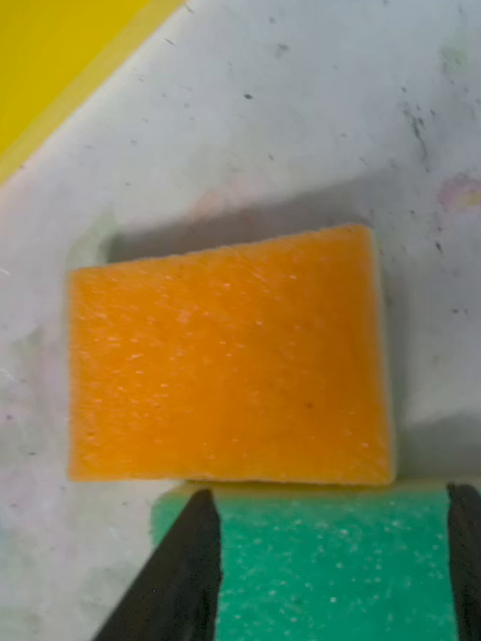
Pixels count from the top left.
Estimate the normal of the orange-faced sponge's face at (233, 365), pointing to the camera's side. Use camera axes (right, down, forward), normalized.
[-0.52, 0.03, -0.85]

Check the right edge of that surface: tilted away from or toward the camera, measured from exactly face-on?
Toward

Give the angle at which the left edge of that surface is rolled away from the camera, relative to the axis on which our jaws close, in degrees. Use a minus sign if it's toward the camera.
22

